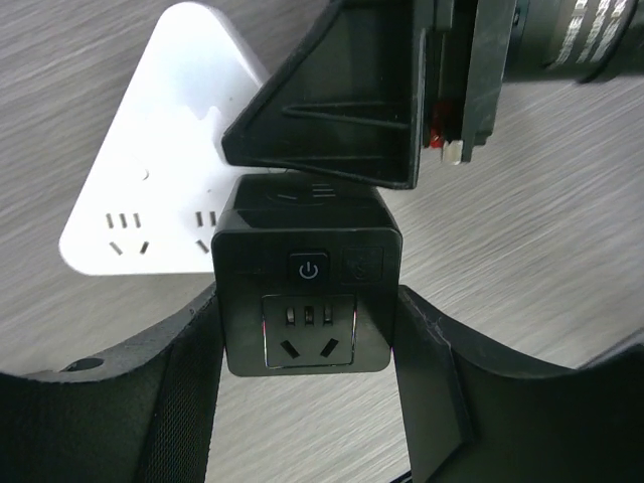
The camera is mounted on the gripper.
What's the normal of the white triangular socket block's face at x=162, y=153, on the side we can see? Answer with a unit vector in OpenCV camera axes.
[0.14, 0.47, -0.87]
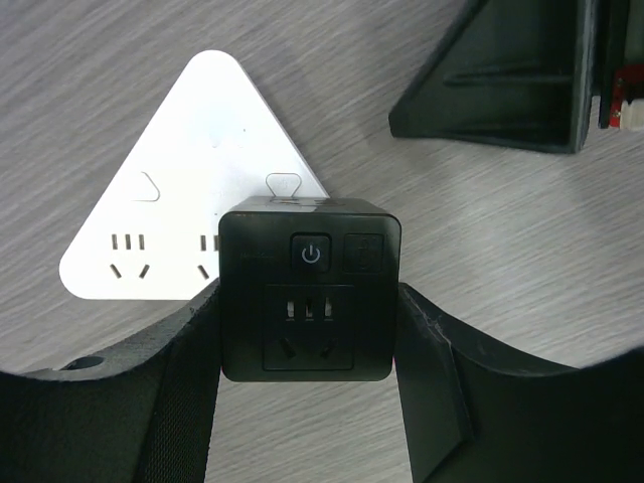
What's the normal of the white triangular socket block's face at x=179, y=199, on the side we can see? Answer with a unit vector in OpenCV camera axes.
[0.02, 0.17, -0.99]
